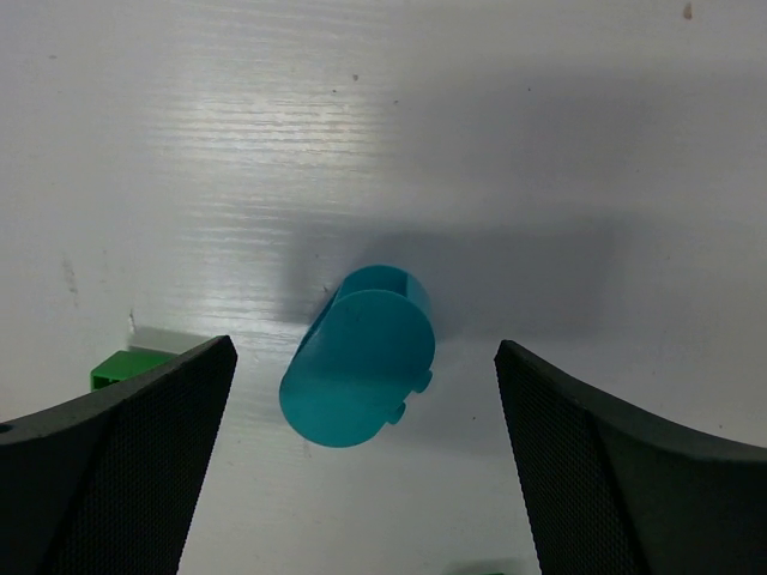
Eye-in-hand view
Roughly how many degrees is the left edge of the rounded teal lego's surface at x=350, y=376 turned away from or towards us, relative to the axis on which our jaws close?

2 degrees away from us

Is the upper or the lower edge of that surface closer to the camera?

the upper edge

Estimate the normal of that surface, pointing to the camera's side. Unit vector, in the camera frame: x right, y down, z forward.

(-0.04, 0.31, -0.95)

